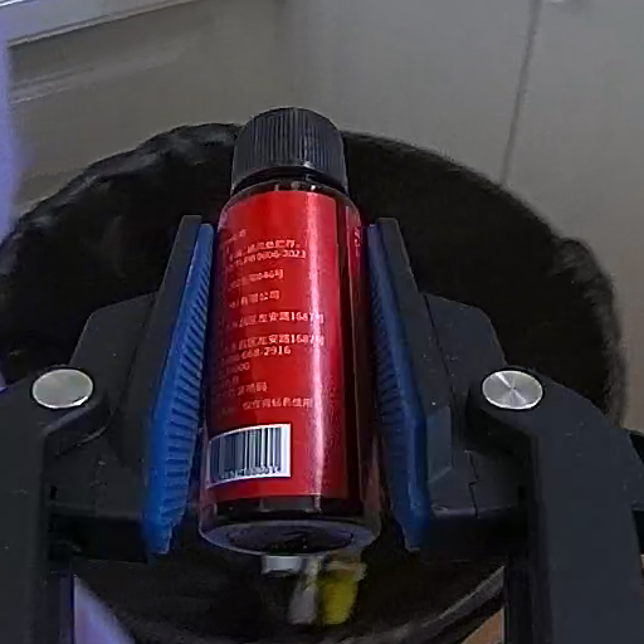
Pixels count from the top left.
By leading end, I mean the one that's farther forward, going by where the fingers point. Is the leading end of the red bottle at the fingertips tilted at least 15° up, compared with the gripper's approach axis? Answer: yep
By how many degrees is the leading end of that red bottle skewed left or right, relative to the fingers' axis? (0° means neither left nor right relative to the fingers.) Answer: 0°
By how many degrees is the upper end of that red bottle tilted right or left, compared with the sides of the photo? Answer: 0°
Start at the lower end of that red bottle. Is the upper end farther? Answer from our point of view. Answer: yep
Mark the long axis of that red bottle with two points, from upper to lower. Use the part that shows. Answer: (291,108) and (292,568)
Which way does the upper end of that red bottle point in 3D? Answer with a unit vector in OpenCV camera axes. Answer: x=-0.02, y=-0.90, z=0.44
